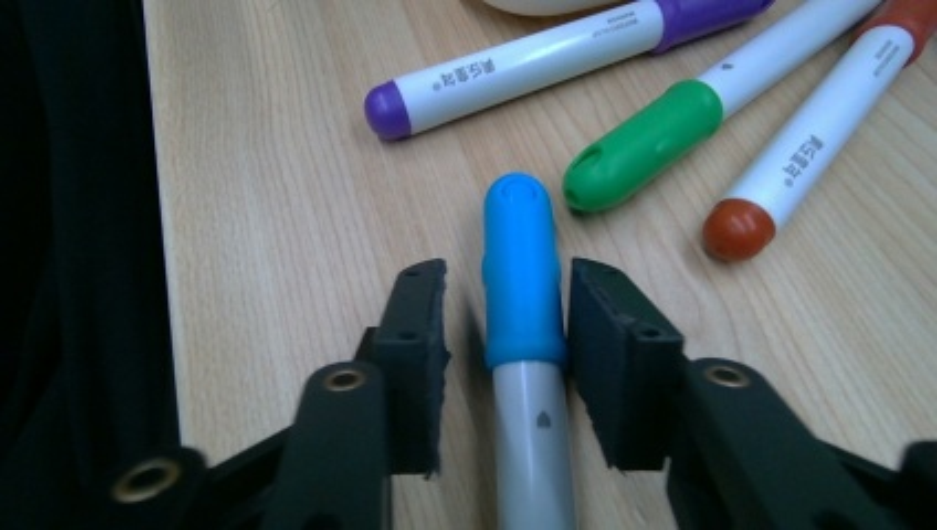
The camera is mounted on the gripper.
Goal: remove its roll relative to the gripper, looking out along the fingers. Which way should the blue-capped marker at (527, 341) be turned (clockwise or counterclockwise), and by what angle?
turn it 2 deg clockwise
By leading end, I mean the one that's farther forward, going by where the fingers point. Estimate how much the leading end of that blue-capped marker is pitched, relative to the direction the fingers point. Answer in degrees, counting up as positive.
47
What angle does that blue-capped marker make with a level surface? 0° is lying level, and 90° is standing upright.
0 deg
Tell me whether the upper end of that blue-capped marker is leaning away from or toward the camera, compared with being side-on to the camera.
away
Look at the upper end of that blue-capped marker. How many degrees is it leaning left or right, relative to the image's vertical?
4 deg left
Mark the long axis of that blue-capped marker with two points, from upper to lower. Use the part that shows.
(514, 173) and (541, 528)
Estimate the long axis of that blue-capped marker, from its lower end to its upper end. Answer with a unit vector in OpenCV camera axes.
[-0.02, -0.91, 0.42]
